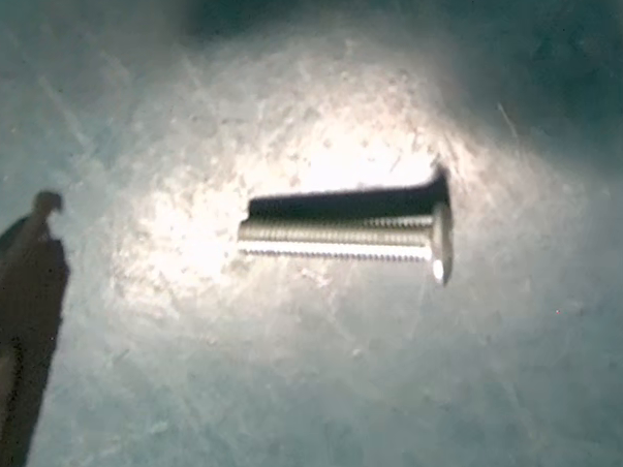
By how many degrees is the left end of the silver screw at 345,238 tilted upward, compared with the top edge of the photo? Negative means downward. 0
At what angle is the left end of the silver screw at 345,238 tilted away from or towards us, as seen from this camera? Away by 1 degree.
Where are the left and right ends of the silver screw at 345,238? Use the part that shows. 237,237 and 452,239
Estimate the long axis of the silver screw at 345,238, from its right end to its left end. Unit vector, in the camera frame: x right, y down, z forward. [-1.00, -0.03, 0.07]
